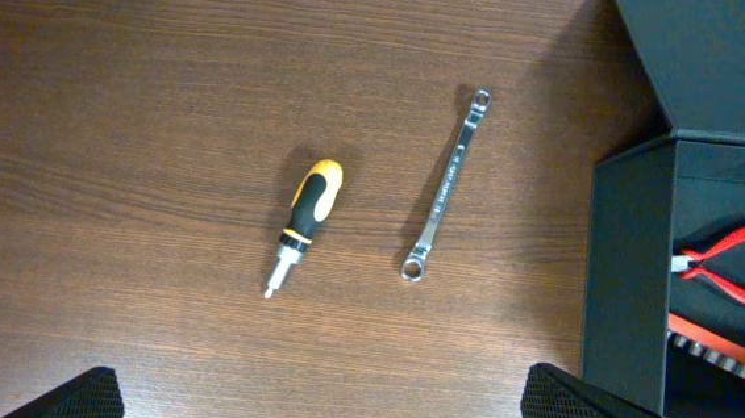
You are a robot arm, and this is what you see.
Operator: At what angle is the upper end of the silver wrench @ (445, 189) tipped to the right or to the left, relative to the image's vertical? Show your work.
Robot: Ends: upper (483, 90); lower (409, 281)
Result: 21° to the right
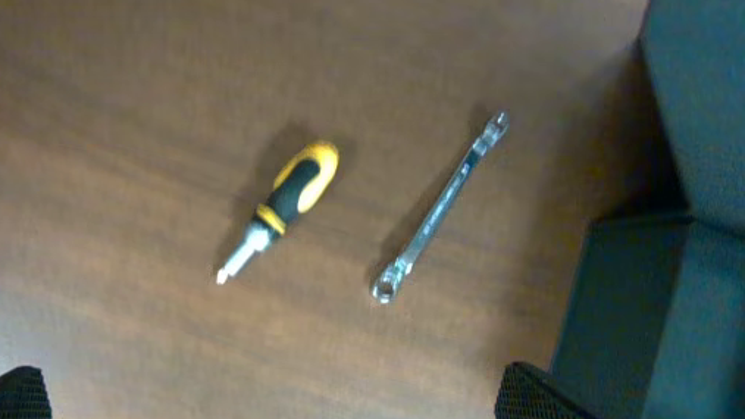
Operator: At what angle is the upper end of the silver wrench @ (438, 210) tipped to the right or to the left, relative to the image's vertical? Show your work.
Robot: Ends: upper (504, 112); lower (378, 301)
Result: 34° to the right
